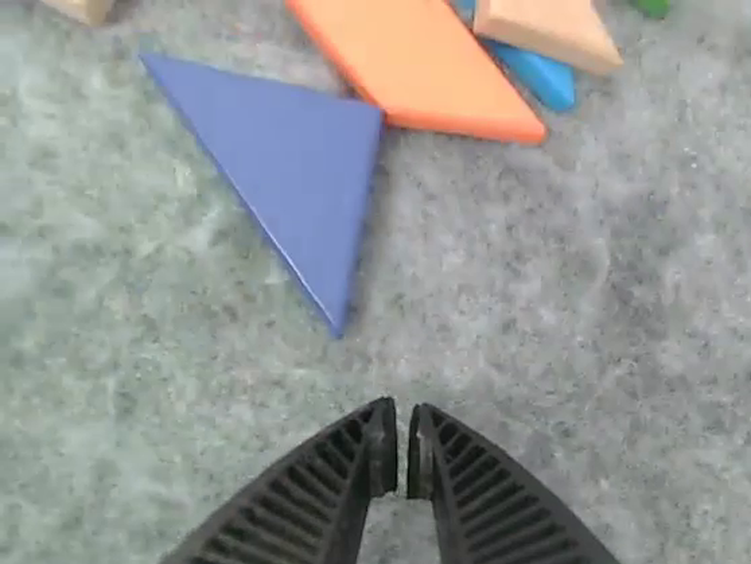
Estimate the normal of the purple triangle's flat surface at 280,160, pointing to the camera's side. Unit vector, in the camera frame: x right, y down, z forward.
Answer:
[0.08, -0.09, -0.99]
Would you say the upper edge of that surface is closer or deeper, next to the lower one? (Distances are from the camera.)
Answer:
deeper
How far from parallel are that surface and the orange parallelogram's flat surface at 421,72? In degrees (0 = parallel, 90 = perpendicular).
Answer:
3 degrees
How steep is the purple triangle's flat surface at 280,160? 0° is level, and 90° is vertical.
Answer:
3 degrees
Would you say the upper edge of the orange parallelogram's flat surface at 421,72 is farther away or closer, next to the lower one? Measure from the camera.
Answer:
farther away
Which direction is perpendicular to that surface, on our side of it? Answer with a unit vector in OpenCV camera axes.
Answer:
[0.03, -0.09, -1.00]
